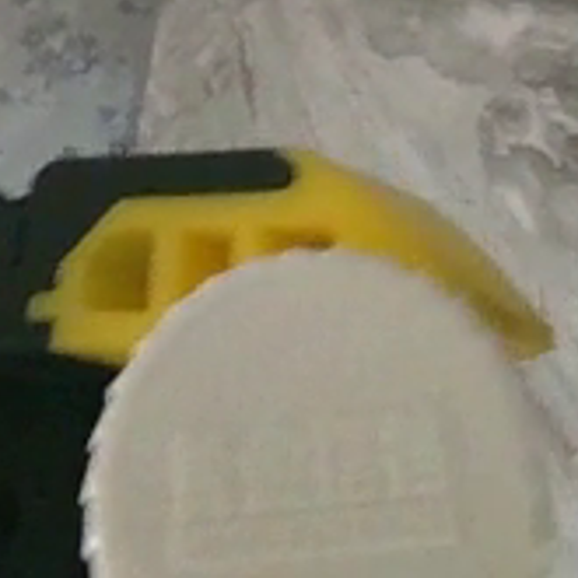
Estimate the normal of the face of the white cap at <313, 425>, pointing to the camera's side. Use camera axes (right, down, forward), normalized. x=-0.08, y=-0.20, z=-0.98
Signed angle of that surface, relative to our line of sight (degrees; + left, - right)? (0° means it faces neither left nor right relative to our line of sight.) 4
